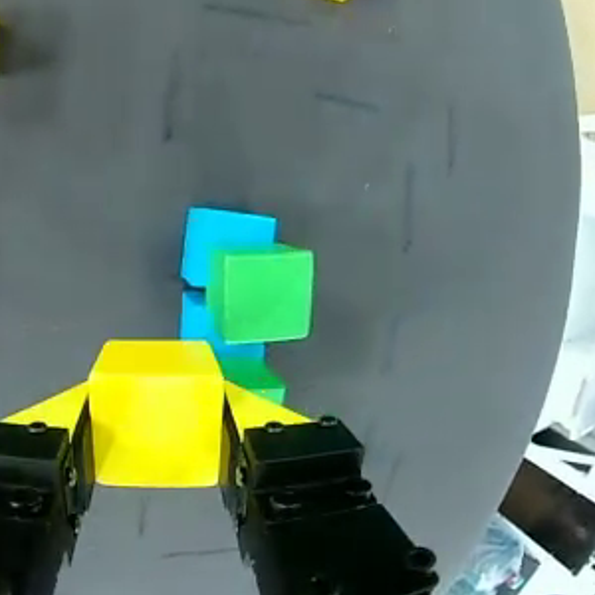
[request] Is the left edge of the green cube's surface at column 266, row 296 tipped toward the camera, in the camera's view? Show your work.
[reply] Normal (right, down, forward): [0.38, 0.23, -0.90]
Result: Yes
